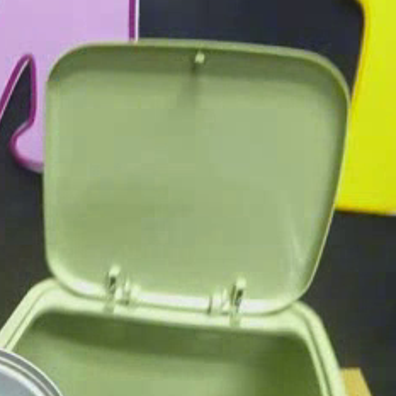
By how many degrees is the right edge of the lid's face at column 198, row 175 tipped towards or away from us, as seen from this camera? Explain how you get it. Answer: Normal (right, down, forward): x=-0.02, y=0.35, z=-0.94
Result: towards us by 1°
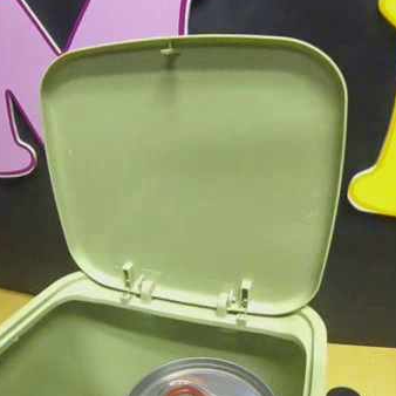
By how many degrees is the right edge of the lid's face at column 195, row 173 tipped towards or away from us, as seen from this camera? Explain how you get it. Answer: Normal (right, down, forward): x=-0.33, y=0.33, z=-0.88
Result: towards us by 21°
